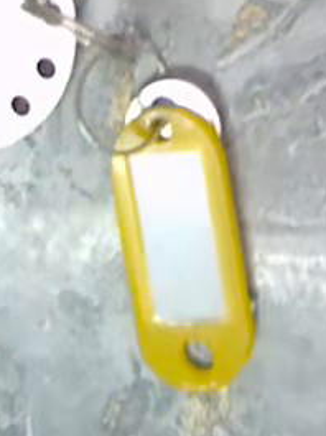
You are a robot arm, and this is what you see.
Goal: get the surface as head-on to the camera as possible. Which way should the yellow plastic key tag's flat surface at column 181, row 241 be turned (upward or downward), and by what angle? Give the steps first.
Normal (right, down, forward): x=-0.29, y=0.38, z=-0.88
Result: Turn it 24° up
